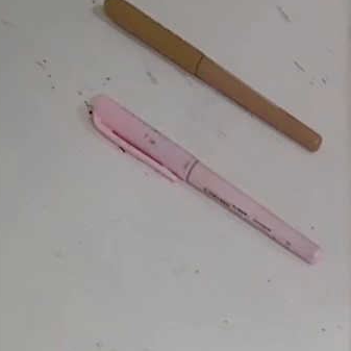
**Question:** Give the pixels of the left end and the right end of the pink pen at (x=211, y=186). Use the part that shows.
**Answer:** (x=87, y=106) and (x=319, y=256)

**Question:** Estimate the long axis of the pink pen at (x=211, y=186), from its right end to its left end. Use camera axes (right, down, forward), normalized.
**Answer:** x=-0.85, y=-0.49, z=0.21

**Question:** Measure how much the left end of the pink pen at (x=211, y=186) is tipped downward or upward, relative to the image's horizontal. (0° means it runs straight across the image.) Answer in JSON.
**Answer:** {"direction": "up", "degrees": 33}

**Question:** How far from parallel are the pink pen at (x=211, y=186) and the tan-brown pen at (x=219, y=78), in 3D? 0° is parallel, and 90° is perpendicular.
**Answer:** 0 degrees

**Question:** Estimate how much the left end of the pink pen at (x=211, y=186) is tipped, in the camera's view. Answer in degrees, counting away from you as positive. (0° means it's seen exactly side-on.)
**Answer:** 10

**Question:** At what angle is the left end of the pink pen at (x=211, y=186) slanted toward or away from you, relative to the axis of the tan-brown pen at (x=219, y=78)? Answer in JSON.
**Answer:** {"direction": "none", "degrees": 0}

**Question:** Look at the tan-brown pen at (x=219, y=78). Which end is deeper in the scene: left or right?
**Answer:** the left end

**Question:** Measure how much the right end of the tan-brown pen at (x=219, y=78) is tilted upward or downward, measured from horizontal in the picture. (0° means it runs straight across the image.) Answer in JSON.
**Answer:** {"direction": "down", "degrees": 34}

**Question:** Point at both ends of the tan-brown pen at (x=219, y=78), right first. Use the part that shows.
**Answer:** (x=319, y=146) and (x=104, y=1)

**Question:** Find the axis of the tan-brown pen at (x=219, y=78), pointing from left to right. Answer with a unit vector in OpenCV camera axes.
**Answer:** x=0.85, y=0.48, z=-0.21

